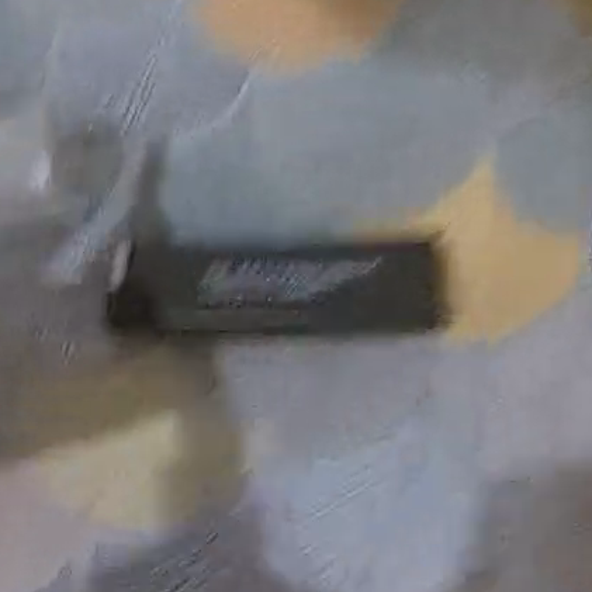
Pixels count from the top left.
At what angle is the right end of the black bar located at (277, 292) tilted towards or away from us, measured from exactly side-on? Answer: 4 degrees towards us
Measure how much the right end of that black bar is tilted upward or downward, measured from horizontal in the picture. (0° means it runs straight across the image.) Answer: 1 degree upward
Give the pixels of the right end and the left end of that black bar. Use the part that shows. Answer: (449, 284) and (106, 291)
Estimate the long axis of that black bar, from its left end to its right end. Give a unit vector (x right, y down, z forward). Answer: x=1.00, y=-0.02, z=-0.05
